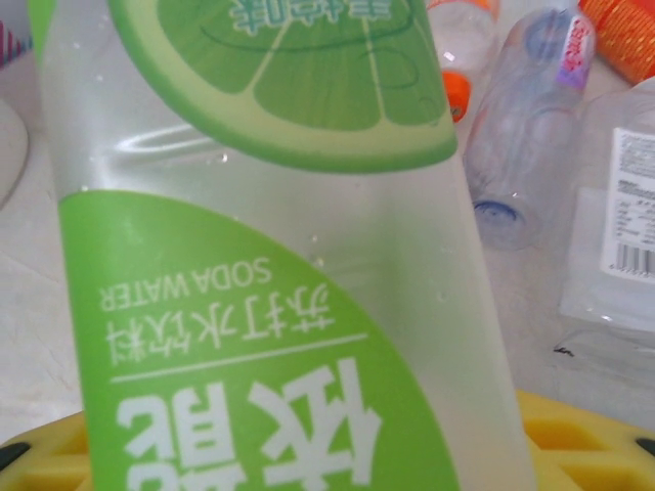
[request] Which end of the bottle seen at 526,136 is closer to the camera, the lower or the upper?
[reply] Lower
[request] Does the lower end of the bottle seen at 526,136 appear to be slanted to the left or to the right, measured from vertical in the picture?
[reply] Left
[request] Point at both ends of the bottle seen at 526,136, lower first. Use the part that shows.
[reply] 499,248 and 559,3
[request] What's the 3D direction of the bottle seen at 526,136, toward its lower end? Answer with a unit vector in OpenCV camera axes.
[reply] [-0.35, 0.88, -0.31]
